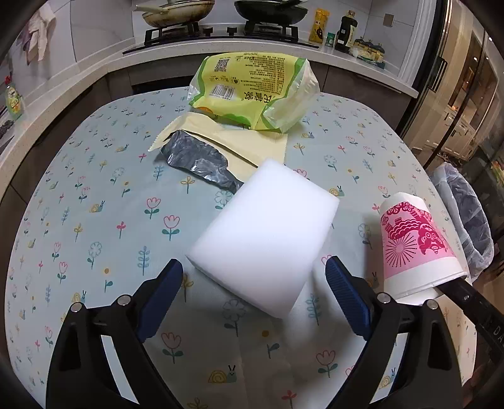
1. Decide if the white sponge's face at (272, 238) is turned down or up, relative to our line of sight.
Up.
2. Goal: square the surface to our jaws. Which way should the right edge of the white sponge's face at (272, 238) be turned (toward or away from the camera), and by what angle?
Turn it toward the camera by 7°.
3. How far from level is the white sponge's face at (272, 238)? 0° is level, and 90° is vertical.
8°.
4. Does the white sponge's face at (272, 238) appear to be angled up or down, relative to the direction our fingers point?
Up.
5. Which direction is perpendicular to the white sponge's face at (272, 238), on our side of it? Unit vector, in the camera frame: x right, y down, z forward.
[0.13, -0.47, -0.87]
